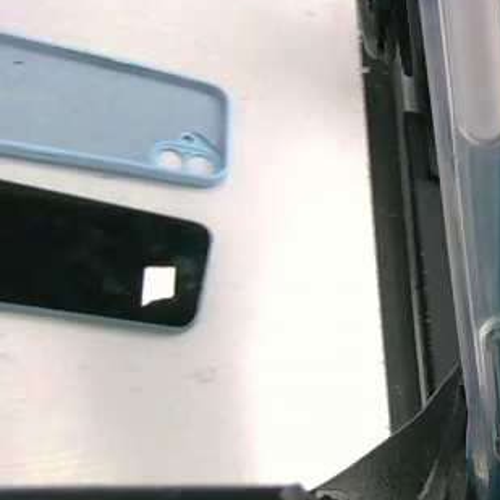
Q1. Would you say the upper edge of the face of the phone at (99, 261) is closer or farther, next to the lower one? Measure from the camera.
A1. farther

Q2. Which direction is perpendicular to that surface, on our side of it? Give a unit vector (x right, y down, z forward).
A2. x=0.21, y=-0.35, z=-0.91

